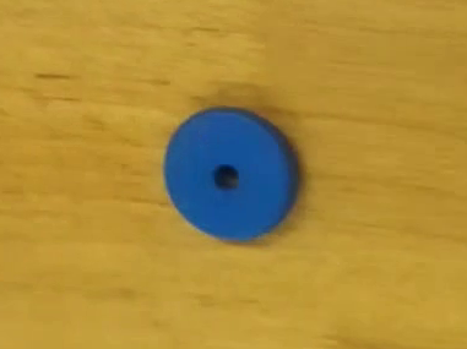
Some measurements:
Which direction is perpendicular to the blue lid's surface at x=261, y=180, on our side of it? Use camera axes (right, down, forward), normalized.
(-0.34, 0.10, -0.94)
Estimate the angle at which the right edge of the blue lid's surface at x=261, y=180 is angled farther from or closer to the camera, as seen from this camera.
18 deg closer
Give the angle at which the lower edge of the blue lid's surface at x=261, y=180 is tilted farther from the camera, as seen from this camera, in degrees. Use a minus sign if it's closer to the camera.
7
